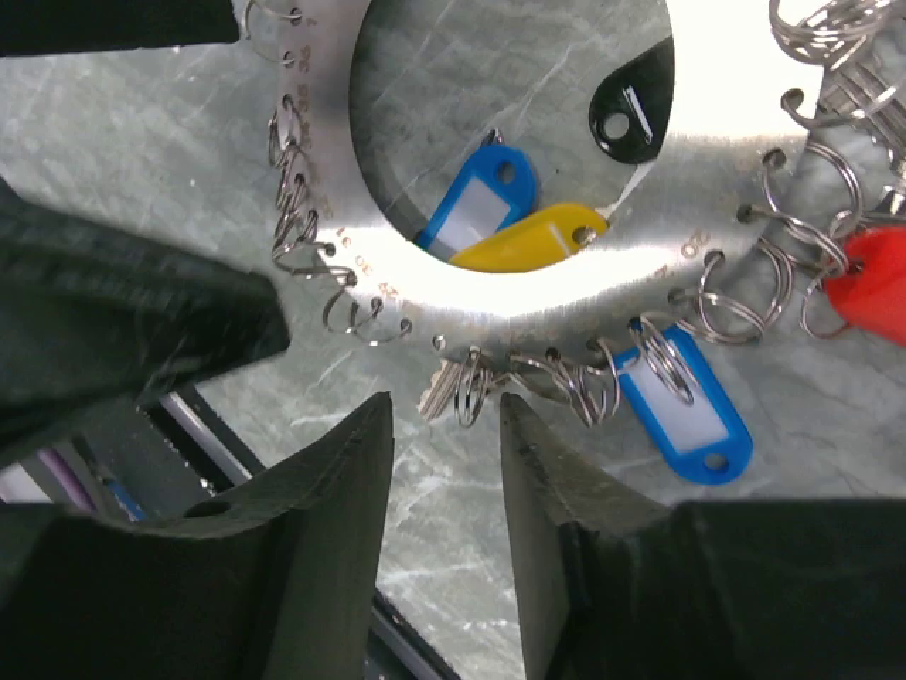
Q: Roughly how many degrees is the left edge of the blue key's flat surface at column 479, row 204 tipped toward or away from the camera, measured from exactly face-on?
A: Away from the camera by 26°
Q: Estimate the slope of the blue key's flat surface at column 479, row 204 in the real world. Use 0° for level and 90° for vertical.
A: 3°
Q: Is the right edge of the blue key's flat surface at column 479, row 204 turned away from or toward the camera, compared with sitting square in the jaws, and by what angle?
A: Toward the camera by 27°
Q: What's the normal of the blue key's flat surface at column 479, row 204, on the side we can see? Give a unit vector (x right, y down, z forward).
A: (-0.48, 0.24, -0.84)
